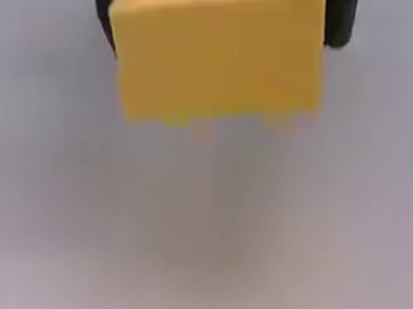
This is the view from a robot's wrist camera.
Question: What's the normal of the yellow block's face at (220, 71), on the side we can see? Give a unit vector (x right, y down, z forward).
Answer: x=-0.07, y=0.51, z=-0.86

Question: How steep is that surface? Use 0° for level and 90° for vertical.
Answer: 87°

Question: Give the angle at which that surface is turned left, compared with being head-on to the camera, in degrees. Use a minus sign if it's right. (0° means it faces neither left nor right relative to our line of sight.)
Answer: 4

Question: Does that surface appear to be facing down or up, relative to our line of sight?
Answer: Down

